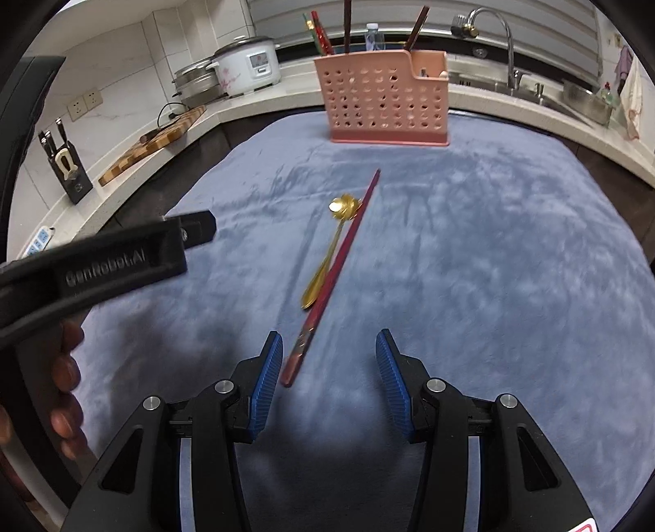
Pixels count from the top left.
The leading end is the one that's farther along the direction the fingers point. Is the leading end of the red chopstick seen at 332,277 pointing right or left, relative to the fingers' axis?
Right.

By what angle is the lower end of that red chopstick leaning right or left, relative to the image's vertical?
Left by 24 deg.

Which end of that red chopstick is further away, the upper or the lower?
The upper end.

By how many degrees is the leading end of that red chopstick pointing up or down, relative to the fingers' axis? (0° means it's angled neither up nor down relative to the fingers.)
Up by 39 deg.

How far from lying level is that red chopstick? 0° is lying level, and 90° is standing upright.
1 deg.

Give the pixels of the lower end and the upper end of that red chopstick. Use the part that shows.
283,385 and 379,169

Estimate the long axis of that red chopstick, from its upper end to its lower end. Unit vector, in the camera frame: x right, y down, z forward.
(-0.35, 0.74, -0.58)

